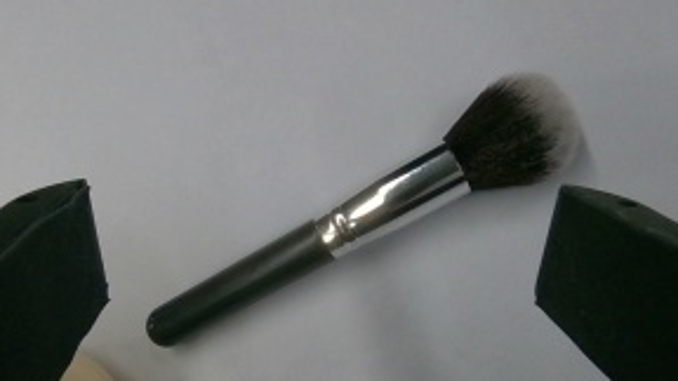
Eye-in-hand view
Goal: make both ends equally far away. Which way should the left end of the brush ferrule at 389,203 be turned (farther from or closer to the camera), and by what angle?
Turn it 5 deg closer to the camera
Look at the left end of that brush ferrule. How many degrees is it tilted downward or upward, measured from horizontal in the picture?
30 deg down
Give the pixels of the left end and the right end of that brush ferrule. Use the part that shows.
323,240 and 458,164
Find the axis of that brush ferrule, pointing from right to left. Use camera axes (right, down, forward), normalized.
[-0.85, 0.50, 0.15]
